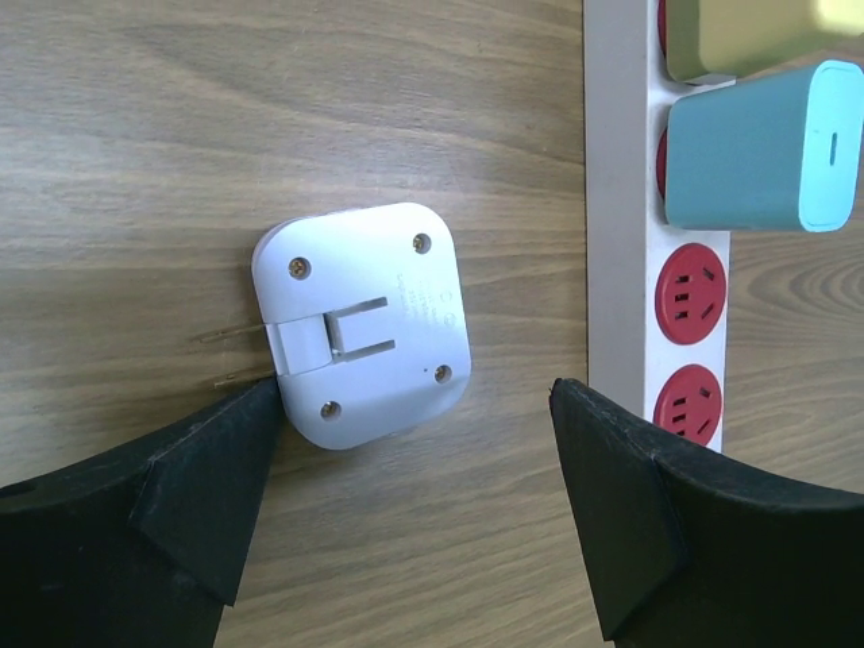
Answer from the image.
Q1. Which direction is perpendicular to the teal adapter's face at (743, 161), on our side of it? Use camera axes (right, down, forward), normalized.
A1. (-0.89, 0.12, -0.45)

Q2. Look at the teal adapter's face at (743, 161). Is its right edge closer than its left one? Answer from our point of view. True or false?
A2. True.

